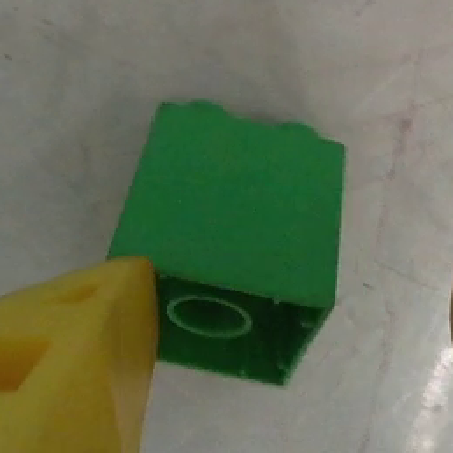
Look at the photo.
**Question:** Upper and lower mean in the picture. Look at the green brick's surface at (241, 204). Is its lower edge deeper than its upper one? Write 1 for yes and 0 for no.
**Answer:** 0

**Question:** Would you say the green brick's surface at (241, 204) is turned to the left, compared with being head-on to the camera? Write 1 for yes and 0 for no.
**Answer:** 0

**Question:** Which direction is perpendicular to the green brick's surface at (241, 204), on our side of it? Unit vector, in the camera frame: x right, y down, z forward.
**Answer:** [0.10, -0.51, -0.85]

